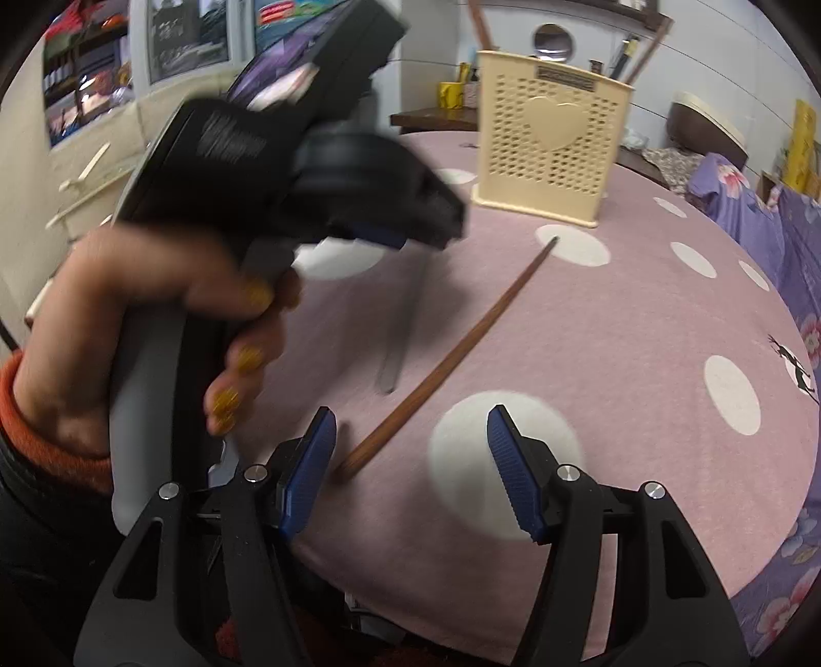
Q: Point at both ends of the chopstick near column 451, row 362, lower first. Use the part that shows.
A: column 336, row 480 and column 558, row 236
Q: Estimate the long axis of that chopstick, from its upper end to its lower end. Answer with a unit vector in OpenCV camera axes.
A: (-0.63, 0.57, -0.53)
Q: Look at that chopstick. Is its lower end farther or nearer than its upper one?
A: nearer
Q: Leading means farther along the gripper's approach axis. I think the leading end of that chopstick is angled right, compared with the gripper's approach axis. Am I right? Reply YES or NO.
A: YES
